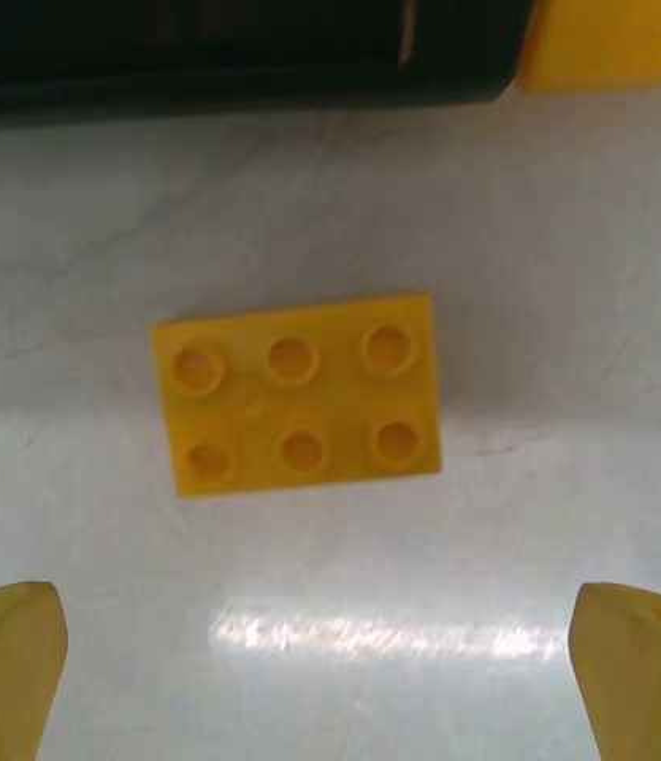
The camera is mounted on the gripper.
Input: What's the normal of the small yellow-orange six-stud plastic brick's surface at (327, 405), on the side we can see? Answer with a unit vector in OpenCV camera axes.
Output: [-0.04, 0.18, -0.98]
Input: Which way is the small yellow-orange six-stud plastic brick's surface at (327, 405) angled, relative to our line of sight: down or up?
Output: Down.
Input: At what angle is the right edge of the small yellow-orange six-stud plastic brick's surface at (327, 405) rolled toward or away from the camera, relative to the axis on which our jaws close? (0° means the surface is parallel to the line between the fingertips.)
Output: Toward by 4°.
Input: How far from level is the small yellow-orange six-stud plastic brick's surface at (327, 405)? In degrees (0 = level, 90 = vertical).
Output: 2°.
